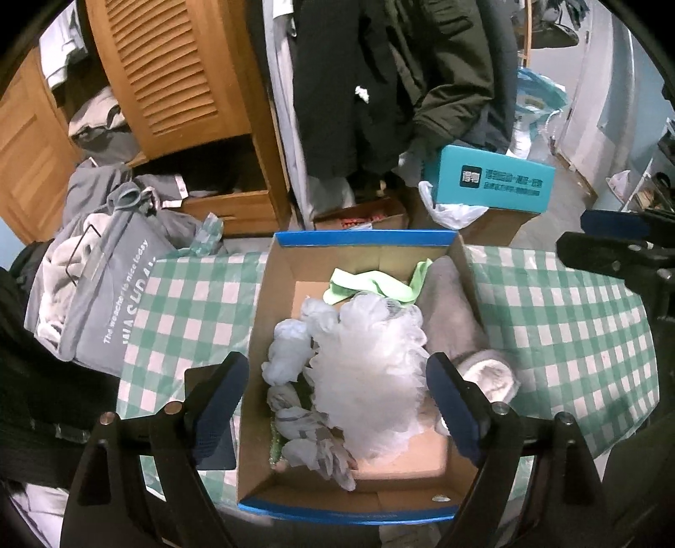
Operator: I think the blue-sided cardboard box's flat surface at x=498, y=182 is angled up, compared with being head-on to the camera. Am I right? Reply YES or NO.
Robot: NO
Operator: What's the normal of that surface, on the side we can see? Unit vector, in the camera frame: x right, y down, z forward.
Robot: (0.00, 0.61, -0.79)
